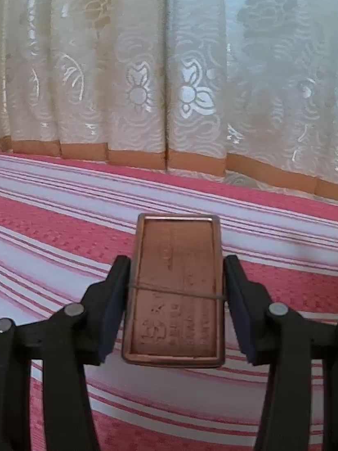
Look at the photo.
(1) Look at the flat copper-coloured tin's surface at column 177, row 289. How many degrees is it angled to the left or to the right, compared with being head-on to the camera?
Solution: Right by 2°.
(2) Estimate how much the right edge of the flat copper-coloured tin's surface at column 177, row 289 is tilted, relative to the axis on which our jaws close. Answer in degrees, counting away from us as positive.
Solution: 1
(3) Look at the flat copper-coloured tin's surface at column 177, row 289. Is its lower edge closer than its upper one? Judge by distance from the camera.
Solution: Yes.
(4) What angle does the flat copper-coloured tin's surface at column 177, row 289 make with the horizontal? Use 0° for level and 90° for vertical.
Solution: 21°.
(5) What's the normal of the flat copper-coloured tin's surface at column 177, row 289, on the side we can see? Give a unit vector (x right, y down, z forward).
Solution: [0.00, -0.54, -0.84]
